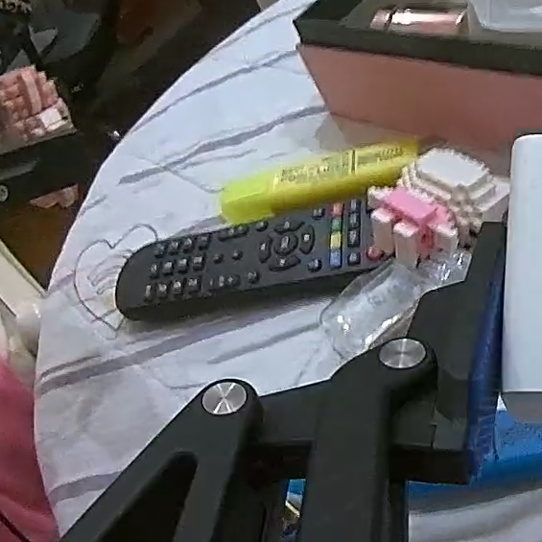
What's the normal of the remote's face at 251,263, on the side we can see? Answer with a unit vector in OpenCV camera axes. [-0.45, -0.59, -0.67]
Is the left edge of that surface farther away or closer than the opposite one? farther away
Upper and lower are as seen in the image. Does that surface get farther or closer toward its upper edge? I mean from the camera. farther
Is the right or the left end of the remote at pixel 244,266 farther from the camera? left
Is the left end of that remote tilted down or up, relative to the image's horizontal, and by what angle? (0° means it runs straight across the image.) 12 degrees down
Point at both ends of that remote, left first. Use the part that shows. 112,292 and 378,235
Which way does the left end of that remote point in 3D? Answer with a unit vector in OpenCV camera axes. [-0.89, 0.21, 0.41]
